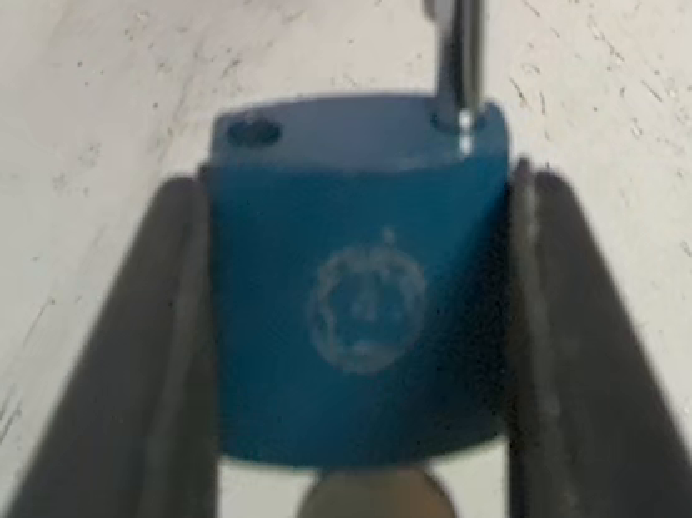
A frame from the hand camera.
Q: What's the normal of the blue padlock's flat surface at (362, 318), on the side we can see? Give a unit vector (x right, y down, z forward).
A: [-0.01, 0.45, -0.89]
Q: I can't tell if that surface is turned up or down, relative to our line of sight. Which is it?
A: down
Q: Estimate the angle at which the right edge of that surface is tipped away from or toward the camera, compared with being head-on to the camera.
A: 1° away
